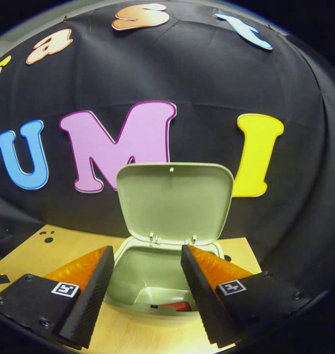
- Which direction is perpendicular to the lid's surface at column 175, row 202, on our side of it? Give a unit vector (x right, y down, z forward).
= [-0.14, 0.42, -0.90]
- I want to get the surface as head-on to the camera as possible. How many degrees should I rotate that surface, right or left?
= Turn it right by 7°.
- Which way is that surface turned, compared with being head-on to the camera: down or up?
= Down.
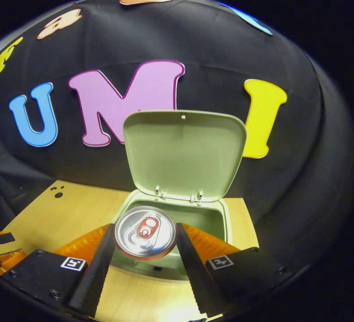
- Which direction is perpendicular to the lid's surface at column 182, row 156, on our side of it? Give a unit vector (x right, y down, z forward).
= [-0.13, 0.55, -0.82]
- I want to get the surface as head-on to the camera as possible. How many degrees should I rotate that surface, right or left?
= Turn it right by 7°.
